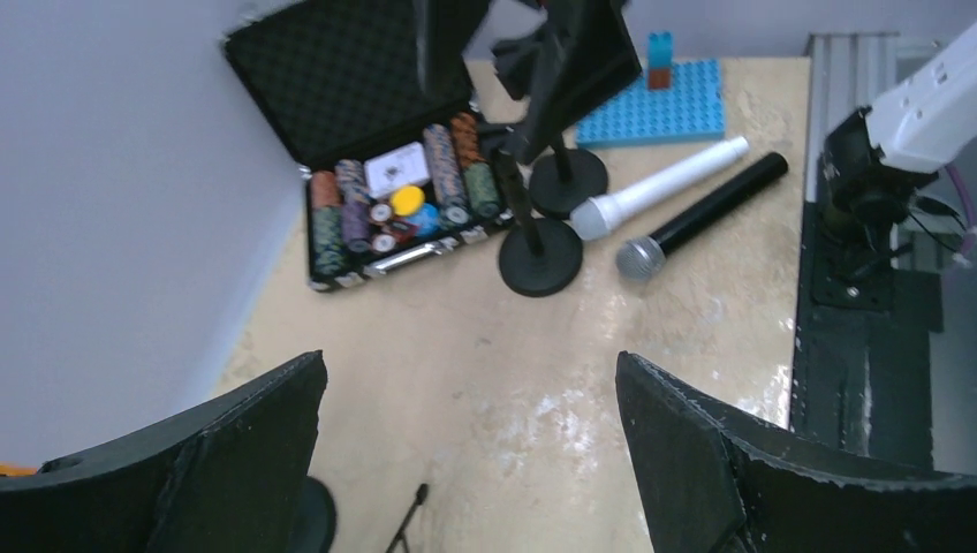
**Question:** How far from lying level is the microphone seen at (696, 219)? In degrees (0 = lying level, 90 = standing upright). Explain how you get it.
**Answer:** Ends: left (619, 272); right (783, 157)
Axis, right to left (right, down, forward): [-0.82, 0.55, -0.15]
Up: [-0.28, -0.43, -0.86]
Result: 7°

